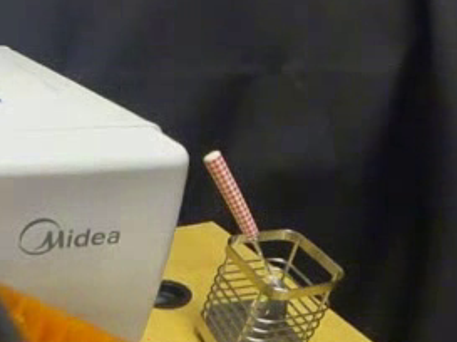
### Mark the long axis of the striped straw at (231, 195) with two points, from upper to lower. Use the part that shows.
(209, 152) and (251, 238)

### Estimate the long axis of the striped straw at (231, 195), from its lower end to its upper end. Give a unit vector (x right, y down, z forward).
x=-0.41, y=-0.81, z=-0.42

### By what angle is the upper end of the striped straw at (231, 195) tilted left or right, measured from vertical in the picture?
26° left

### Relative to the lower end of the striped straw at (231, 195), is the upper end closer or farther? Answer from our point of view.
Closer

